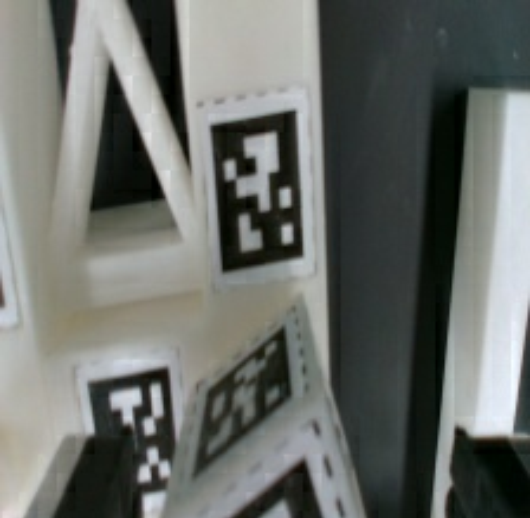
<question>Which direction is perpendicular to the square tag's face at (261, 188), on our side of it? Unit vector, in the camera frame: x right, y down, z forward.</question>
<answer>[0.07, 0.27, -0.96]</answer>
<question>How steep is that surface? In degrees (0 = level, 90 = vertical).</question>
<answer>1 degree</answer>
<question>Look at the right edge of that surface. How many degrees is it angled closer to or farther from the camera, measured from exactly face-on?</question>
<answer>3 degrees farther</answer>
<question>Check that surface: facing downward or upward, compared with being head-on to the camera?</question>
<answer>down</answer>
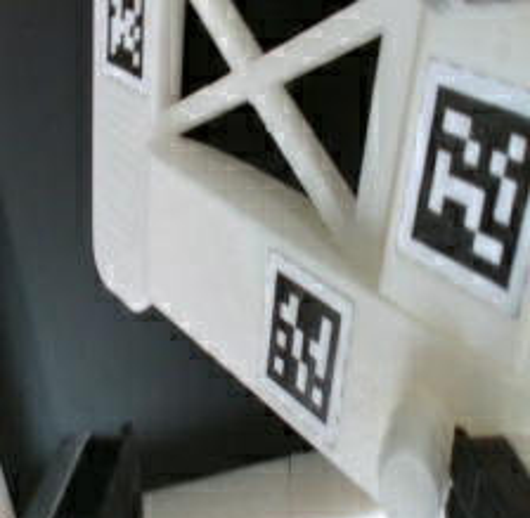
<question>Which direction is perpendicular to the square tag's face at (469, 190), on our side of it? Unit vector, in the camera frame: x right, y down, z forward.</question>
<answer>[-0.49, 0.20, -0.85]</answer>
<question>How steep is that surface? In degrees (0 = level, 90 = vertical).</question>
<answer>31 degrees</answer>
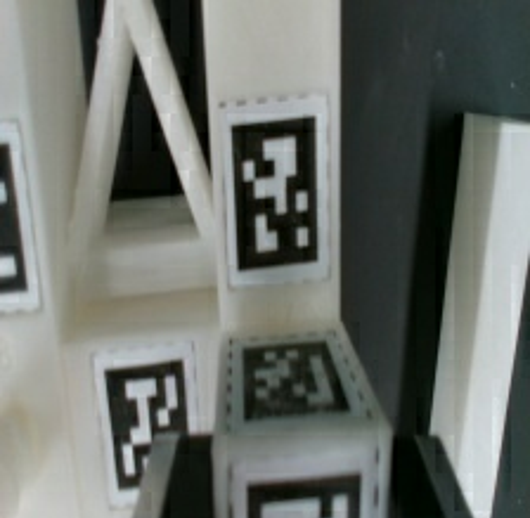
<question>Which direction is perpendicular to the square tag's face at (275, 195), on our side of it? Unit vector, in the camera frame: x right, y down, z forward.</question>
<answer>[-0.01, 0.19, -0.98]</answer>
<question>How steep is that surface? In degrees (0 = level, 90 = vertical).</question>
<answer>6 degrees</answer>
